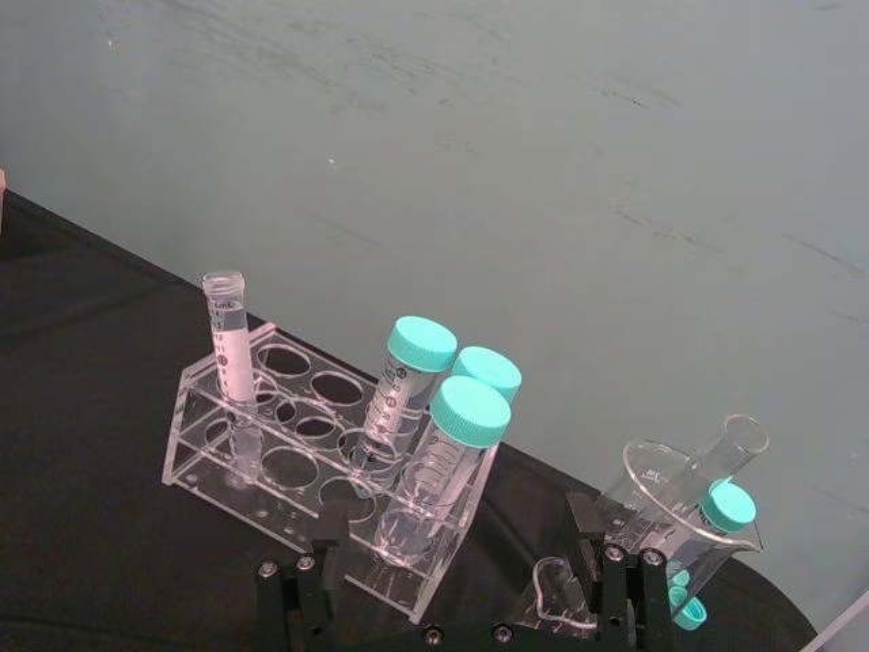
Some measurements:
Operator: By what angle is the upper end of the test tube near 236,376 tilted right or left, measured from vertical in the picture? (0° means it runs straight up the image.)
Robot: 8 degrees left
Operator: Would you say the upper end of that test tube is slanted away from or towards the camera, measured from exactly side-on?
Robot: Towards the camera
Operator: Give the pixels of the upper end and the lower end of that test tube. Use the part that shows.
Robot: 222,271 and 251,482
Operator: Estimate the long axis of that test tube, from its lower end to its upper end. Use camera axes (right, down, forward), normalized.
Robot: (0.01, -0.94, -0.35)
